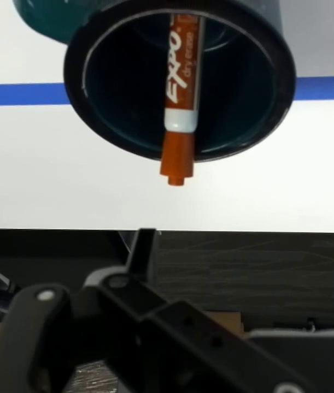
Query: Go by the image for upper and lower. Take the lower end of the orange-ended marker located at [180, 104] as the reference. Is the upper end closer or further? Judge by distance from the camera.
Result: closer
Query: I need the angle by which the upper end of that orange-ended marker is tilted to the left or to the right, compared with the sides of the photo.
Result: 4° to the right
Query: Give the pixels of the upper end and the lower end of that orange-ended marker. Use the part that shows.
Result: [187, 14] and [174, 185]
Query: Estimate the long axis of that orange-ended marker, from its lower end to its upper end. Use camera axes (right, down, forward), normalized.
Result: x=0.06, y=-0.93, z=-0.36
